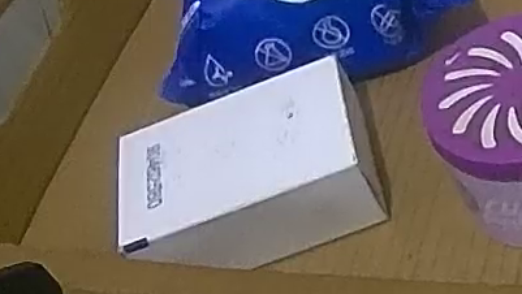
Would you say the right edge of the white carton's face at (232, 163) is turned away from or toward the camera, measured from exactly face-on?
Toward the camera
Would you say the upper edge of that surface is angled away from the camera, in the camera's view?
Yes
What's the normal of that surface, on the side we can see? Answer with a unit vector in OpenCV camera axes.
(-0.38, -0.59, -0.71)
